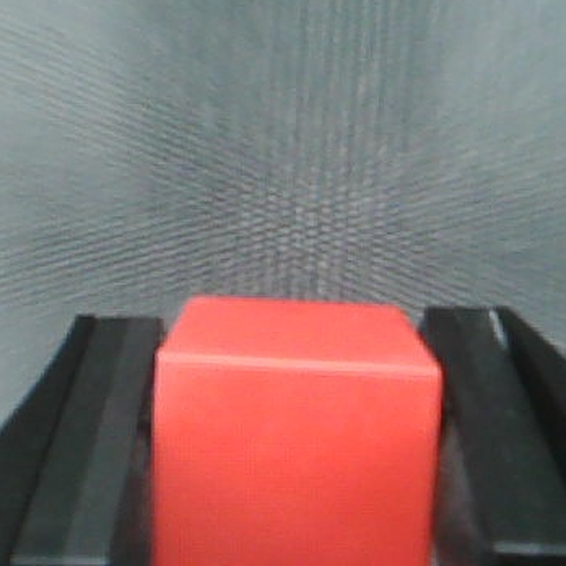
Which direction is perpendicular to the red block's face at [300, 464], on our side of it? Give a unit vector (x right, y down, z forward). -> x=-0.03, y=0.31, z=-0.95
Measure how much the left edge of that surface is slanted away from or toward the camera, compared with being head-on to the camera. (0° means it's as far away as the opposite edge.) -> away by 1 deg
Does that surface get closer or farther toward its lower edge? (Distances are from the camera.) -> farther
